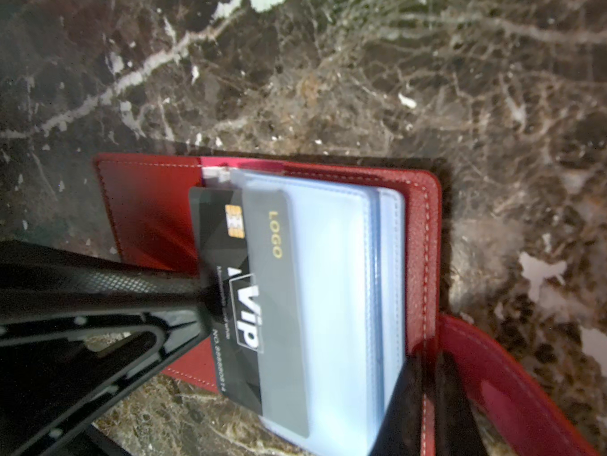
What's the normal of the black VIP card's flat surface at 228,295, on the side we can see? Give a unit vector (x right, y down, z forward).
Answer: (-0.70, 0.23, -0.68)
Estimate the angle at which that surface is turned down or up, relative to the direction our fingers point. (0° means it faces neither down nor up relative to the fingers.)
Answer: 17° up
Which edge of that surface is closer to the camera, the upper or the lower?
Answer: upper
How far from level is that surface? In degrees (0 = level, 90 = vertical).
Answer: 1°
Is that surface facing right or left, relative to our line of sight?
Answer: left
